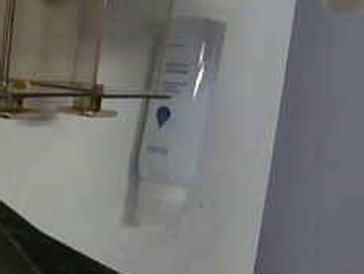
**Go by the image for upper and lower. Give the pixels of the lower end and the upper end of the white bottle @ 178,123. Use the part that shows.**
153,223 and 202,19

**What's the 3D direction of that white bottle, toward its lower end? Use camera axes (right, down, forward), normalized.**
[-0.22, 0.98, -0.03]

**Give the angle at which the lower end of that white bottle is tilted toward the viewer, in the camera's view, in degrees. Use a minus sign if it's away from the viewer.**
3

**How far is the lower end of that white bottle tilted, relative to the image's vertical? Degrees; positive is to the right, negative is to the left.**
-14

